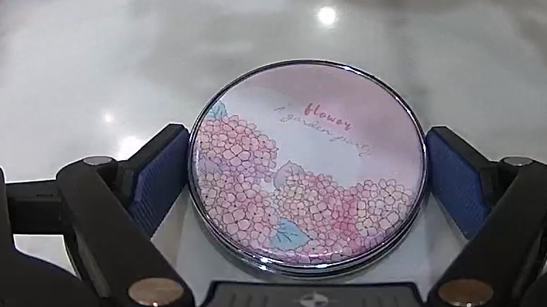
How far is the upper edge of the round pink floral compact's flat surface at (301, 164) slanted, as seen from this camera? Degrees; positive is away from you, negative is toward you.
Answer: 21
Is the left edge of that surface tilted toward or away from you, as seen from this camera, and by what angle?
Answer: 1° away.
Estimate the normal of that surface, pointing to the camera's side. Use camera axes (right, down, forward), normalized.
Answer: (-0.07, -0.38, -0.92)
